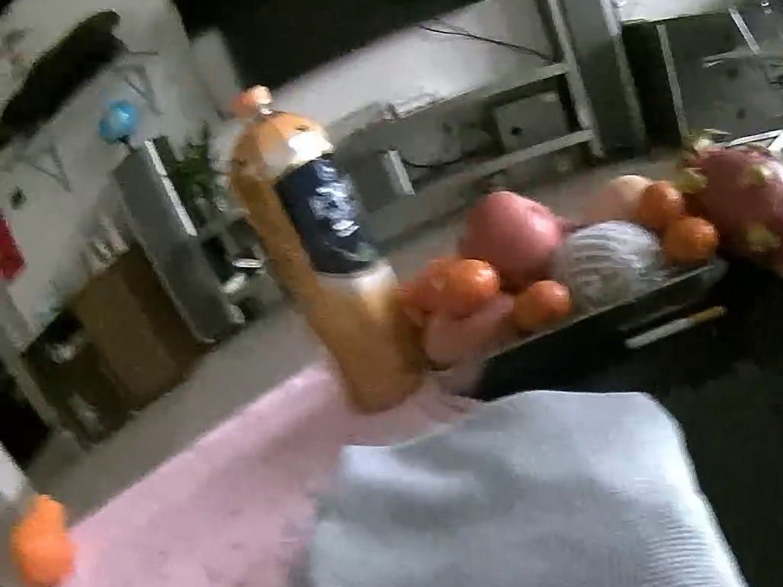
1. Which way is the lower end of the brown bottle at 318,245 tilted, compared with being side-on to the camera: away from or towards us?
Away.
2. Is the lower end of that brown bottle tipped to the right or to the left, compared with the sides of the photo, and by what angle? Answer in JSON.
{"direction": "right", "degrees": 26}
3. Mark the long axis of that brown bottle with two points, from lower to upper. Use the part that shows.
400,401 and 249,89
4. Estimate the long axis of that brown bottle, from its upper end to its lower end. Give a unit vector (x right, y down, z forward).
[0.43, 0.86, 0.28]
